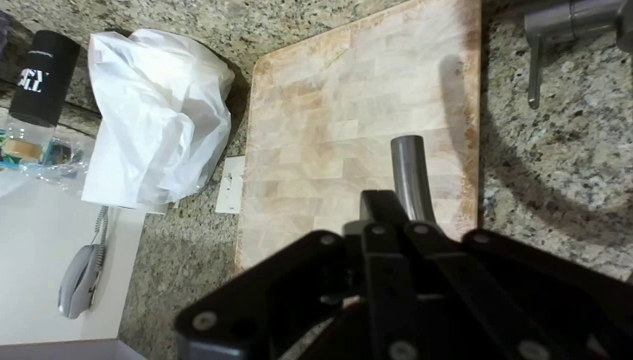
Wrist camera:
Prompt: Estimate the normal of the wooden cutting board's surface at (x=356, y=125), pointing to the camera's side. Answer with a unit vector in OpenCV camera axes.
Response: [-0.66, -0.15, -0.74]

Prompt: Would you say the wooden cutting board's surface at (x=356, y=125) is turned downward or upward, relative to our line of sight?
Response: up

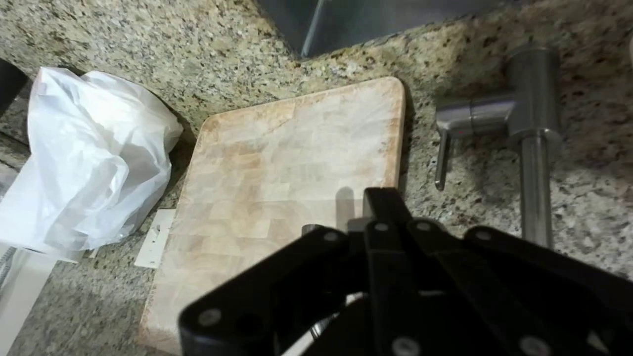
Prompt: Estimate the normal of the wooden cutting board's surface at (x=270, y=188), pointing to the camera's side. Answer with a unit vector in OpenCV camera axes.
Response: [-0.53, -0.38, -0.76]

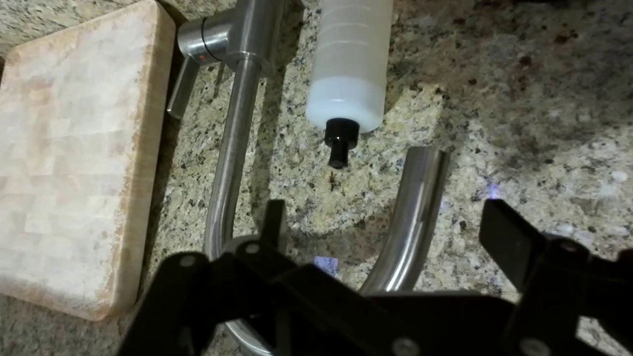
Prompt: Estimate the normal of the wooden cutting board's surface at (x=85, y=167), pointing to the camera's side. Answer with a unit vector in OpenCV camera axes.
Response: [-0.47, -0.18, -0.87]

